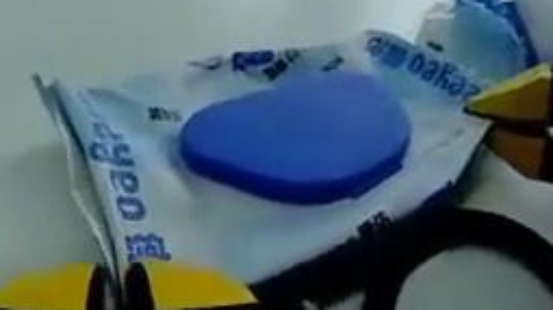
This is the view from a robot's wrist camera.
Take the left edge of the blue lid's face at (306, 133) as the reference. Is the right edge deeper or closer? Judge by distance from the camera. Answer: deeper
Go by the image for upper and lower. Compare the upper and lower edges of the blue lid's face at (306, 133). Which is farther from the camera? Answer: upper
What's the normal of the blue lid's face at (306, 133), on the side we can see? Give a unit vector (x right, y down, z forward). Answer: x=0.20, y=-0.73, z=-0.66
